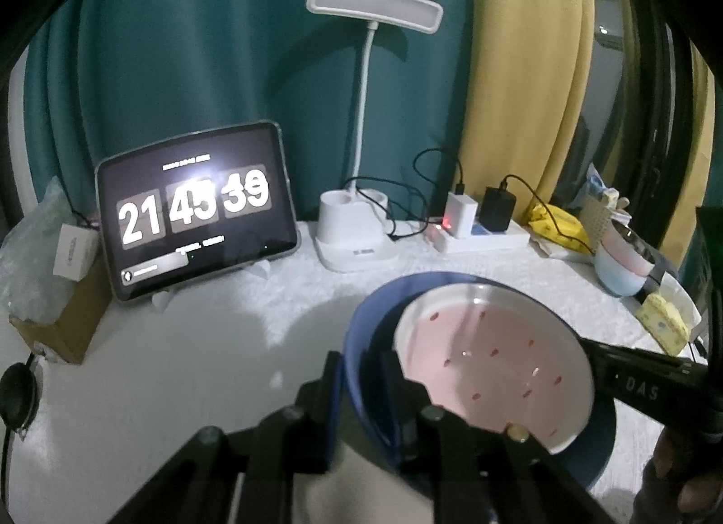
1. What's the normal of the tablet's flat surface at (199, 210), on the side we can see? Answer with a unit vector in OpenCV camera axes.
x=0.52, y=0.04, z=-0.86
